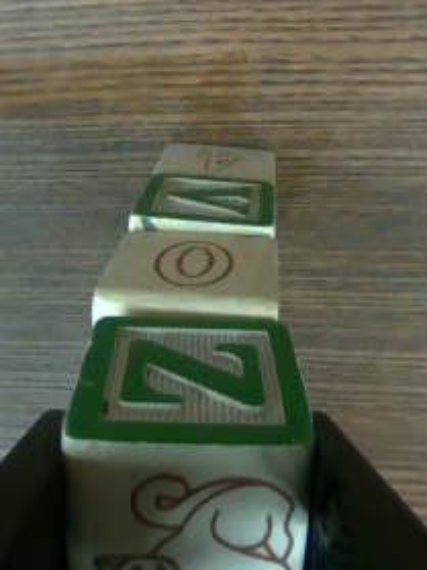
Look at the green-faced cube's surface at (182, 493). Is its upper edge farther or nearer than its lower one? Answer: Nearer
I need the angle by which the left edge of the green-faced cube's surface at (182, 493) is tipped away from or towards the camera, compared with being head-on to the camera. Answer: 3 deg away
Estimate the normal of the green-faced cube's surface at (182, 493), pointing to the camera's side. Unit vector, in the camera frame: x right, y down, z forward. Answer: [0.00, 0.39, -0.92]
